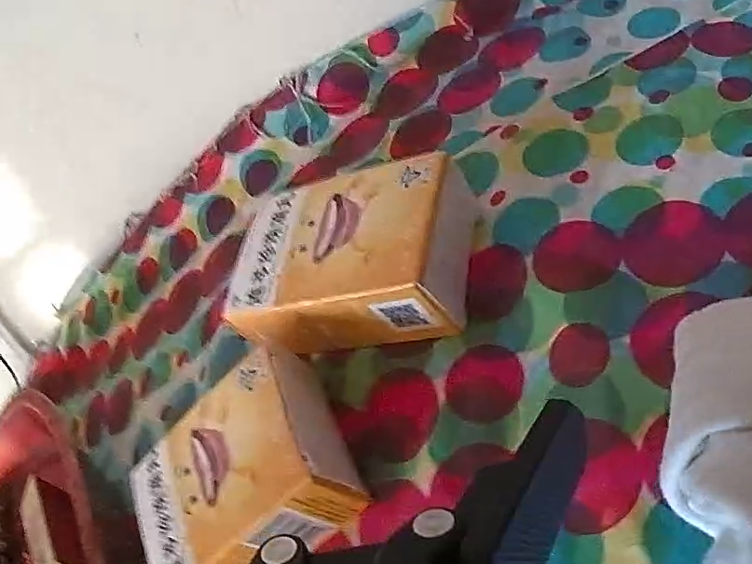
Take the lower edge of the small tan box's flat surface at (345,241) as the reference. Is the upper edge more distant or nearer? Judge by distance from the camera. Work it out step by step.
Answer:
Normal (right, down, forward): x=-0.52, y=-0.52, z=-0.68
Result: More distant.
